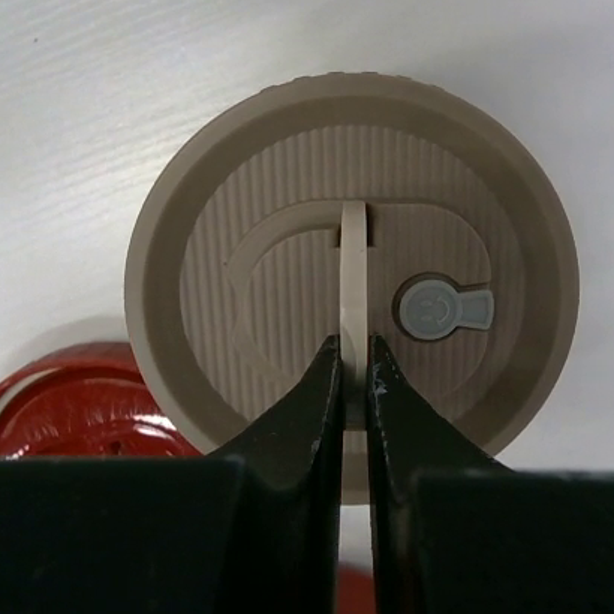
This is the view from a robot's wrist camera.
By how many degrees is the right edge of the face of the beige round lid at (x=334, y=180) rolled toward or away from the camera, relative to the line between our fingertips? Toward by 4 degrees.
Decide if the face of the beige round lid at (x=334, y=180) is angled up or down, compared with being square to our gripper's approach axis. Up.
